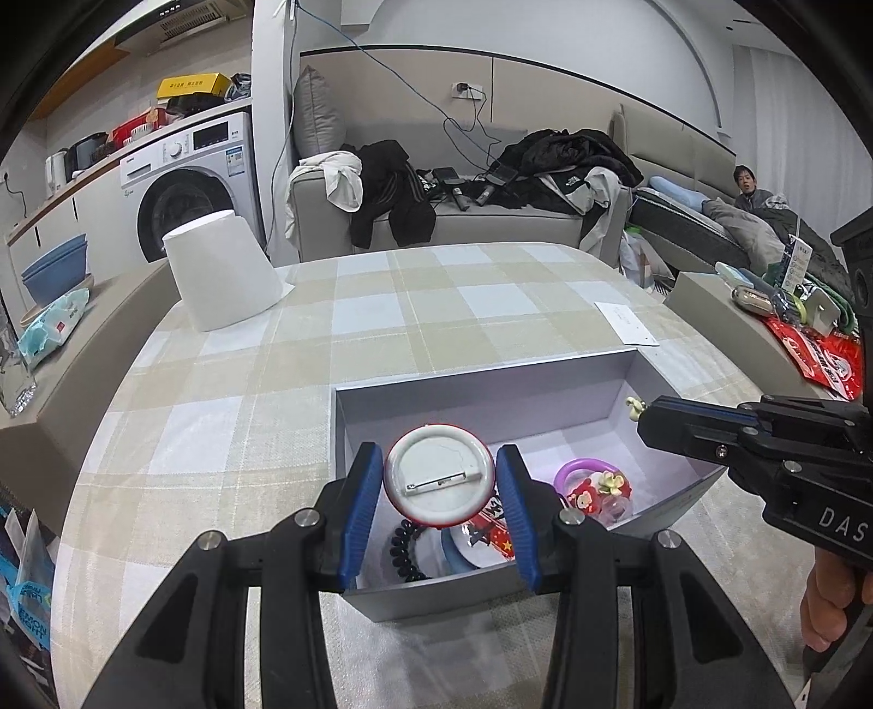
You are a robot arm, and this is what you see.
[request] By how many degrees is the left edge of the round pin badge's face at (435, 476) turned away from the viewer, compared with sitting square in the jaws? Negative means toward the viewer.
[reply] 0
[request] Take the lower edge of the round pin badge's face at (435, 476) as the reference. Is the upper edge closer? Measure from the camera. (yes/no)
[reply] No.
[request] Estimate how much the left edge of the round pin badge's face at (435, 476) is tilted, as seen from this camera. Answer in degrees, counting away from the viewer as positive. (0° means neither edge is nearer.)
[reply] -1
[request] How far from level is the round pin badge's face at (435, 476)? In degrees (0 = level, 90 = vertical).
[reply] 17°.
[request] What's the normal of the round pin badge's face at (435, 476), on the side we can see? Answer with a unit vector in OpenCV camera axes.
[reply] (0.02, -0.60, -0.80)
